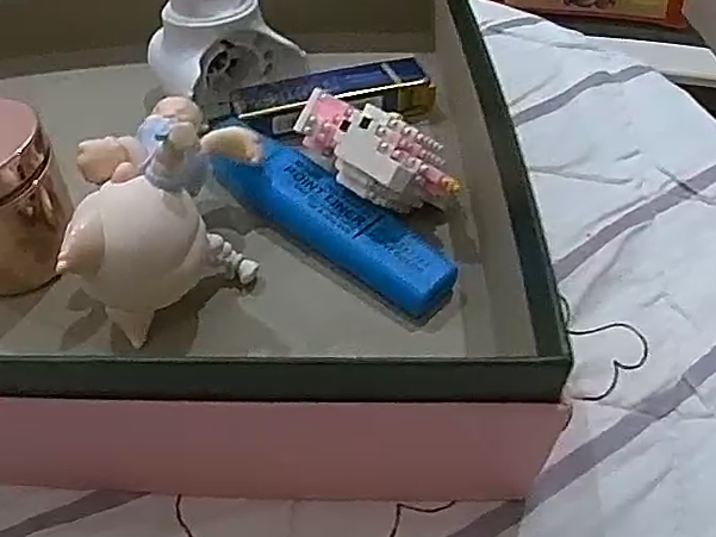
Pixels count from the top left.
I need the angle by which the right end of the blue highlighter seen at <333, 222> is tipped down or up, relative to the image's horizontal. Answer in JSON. {"direction": "down", "degrees": 34}
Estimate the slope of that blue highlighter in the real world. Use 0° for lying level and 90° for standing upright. 4 degrees
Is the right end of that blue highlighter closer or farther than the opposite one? Closer
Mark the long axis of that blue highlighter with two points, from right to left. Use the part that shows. <445, 301> and <218, 145>
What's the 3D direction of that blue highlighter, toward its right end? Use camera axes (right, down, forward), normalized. (0.75, 0.54, -0.38)
